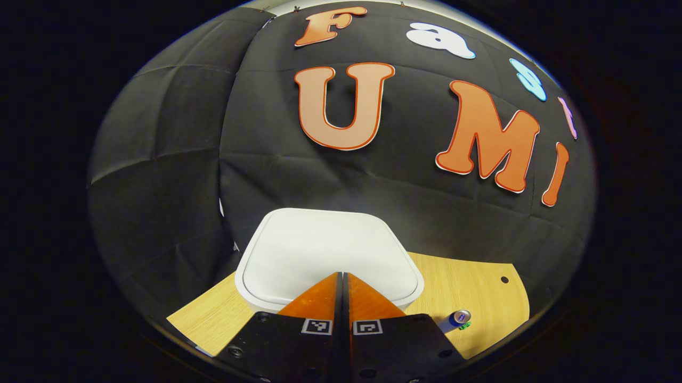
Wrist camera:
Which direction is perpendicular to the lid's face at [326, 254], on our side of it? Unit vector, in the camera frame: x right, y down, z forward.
(0.15, -0.93, -0.34)
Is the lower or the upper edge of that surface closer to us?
Lower
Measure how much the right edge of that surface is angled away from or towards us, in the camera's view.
Away by 9°
